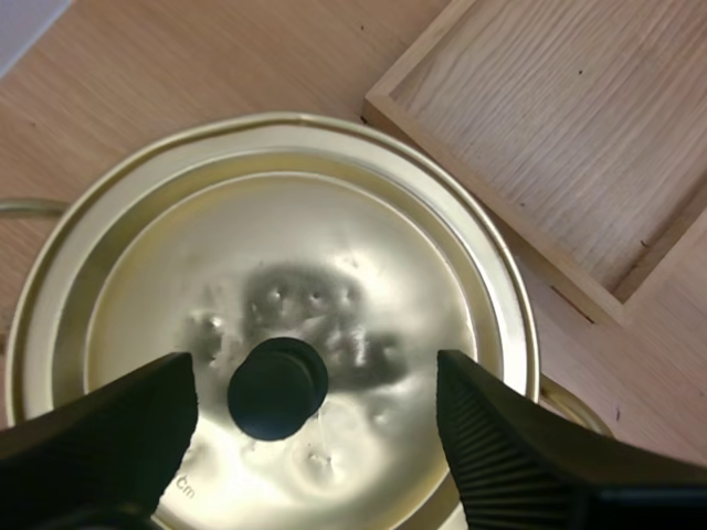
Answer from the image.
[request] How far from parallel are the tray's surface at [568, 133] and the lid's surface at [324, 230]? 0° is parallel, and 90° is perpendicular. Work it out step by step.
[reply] Normal (right, down, forward): [0.02, -0.02, -1.00]
Other normal: [0.02, -0.06, -1.00]
Result: 2°
